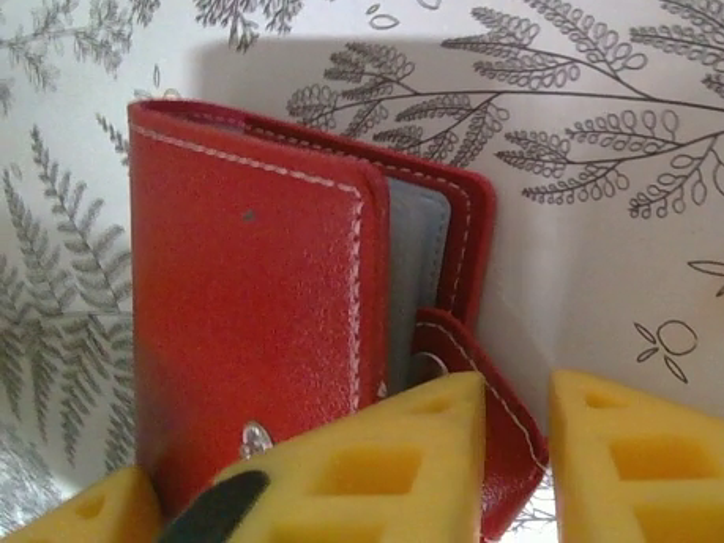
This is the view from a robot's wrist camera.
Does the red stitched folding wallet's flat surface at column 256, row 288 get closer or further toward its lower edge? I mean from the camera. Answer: Further
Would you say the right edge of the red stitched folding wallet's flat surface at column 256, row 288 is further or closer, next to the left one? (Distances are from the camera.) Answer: Closer
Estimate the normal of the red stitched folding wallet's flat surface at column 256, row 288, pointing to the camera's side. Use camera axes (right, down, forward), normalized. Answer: [-0.68, 0.27, -0.69]
